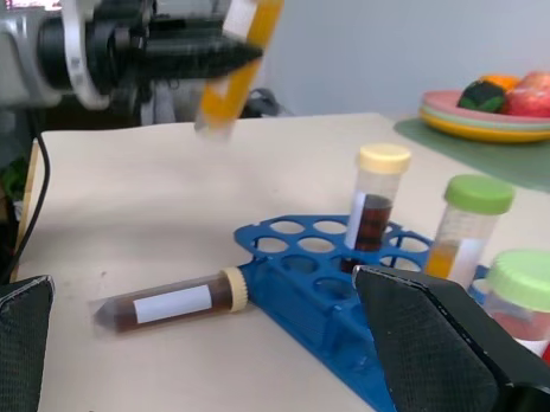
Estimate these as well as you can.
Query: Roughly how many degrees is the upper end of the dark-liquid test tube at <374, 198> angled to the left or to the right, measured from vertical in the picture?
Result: To the right by 13°
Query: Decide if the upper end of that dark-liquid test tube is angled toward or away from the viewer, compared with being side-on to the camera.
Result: Toward the viewer
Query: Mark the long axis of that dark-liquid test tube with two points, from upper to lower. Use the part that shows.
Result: <387, 143> and <361, 251>
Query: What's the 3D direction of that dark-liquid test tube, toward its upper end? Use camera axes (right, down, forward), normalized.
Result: [0.08, -0.91, -0.41]
